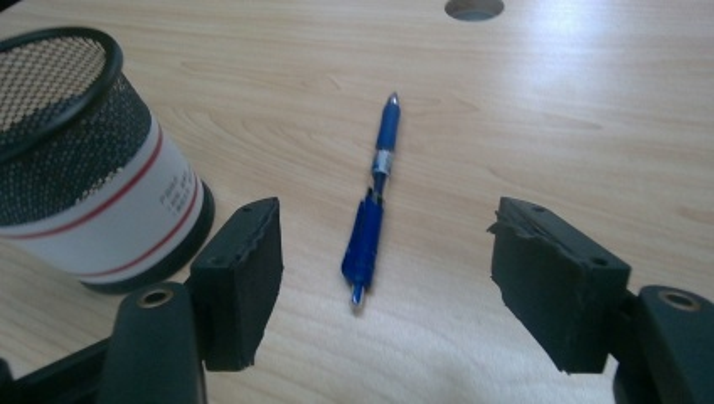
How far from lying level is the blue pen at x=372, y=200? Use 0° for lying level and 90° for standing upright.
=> 2 degrees
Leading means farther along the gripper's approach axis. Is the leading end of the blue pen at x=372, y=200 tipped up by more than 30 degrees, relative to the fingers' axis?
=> yep
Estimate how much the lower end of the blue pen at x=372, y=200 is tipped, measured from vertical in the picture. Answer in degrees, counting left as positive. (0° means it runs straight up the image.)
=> 13
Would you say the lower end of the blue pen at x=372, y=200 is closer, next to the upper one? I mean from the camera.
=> yep
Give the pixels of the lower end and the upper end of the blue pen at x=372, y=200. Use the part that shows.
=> x=349, y=306 and x=396, y=93
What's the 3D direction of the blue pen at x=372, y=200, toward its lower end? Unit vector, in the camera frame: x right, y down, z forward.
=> [-0.21, 0.82, -0.54]
